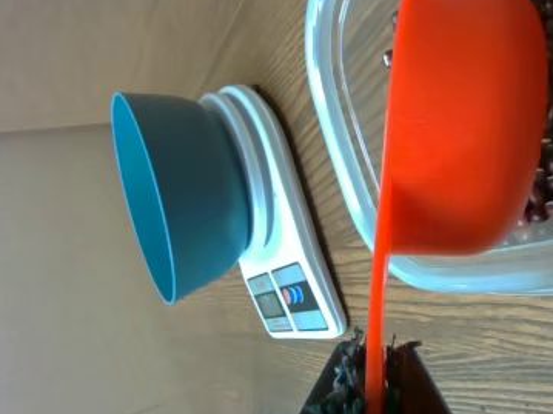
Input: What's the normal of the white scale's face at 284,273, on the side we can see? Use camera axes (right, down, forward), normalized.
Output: x=-0.87, y=0.30, z=-0.39
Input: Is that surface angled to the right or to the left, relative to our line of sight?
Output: Left
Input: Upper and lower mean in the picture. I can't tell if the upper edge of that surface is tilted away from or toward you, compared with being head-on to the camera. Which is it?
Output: Toward
